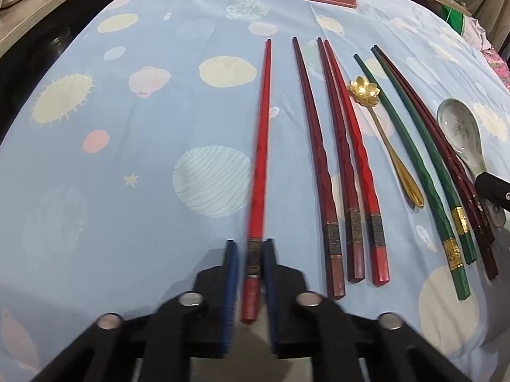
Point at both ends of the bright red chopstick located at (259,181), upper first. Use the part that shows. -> (268,39) and (248,324)
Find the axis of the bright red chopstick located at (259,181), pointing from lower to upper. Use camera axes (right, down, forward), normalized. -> x=0.07, y=-0.85, z=0.52
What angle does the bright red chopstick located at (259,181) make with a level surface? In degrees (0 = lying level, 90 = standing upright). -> 2 degrees
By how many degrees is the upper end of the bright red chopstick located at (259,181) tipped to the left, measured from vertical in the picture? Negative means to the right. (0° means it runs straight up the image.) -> -4
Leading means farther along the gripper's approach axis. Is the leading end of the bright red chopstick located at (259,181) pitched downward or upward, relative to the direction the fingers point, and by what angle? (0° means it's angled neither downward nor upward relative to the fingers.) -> upward by 40 degrees
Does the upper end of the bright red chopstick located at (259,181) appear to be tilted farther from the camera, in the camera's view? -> yes
